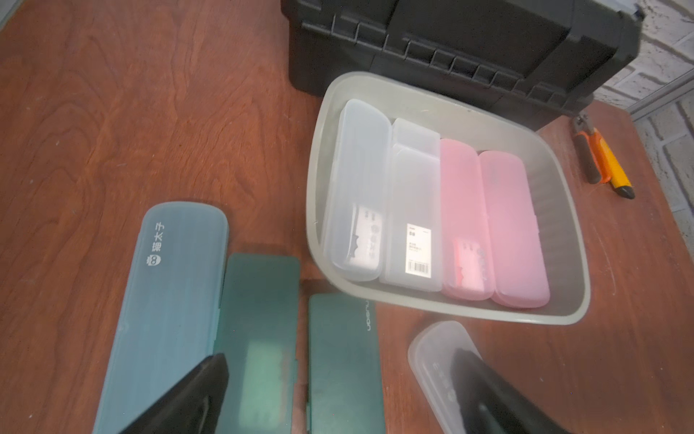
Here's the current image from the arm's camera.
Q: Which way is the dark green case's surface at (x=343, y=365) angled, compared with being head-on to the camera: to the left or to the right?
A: to the right
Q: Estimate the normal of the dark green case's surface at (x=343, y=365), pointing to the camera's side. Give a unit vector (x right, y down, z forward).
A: x=0.26, y=-0.35, z=-0.90
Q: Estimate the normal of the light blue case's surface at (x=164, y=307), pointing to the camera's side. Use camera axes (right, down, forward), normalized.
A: x=0.31, y=-0.34, z=-0.89
